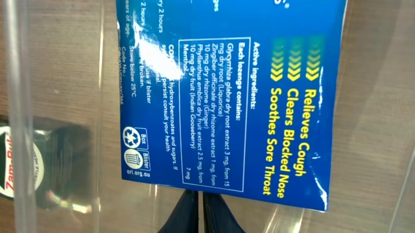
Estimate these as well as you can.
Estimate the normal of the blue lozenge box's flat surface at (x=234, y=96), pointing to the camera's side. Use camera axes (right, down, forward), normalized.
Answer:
(-0.18, 0.16, -0.97)
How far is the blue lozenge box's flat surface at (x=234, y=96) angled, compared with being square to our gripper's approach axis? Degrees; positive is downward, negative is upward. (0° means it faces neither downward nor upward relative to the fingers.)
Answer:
-15
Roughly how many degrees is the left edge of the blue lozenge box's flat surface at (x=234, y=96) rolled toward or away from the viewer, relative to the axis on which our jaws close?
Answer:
away by 11°
